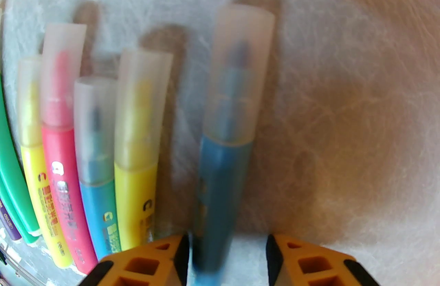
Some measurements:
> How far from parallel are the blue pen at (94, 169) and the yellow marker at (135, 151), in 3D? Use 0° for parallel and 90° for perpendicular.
2°
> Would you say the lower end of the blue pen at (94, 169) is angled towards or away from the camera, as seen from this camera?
away
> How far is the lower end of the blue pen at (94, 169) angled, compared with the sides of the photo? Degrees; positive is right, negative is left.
5
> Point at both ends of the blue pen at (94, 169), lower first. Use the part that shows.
(109, 258) and (94, 76)
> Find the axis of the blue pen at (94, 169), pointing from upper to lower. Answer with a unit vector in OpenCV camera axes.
x=-0.14, y=0.94, z=0.31
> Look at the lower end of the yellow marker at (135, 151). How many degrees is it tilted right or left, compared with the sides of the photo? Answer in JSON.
{"direction": "left", "degrees": 3}
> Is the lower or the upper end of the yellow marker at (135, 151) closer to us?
the upper end
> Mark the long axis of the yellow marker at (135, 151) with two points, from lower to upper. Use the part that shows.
(135, 251) and (147, 50)
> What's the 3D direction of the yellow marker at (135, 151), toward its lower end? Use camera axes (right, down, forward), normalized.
x=-0.18, y=0.94, z=0.31
